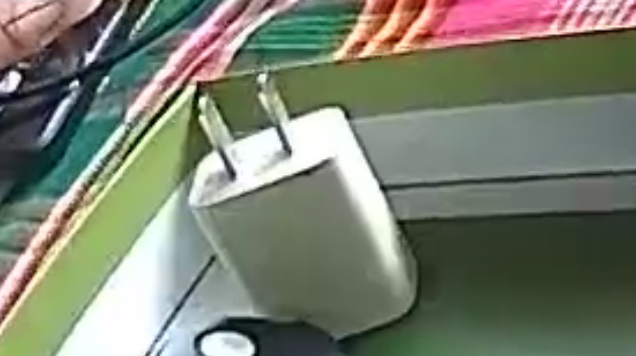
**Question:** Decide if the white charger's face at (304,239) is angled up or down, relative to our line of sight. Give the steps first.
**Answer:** Normal (right, down, forward): x=-0.12, y=0.49, z=-0.86
Result: Down.

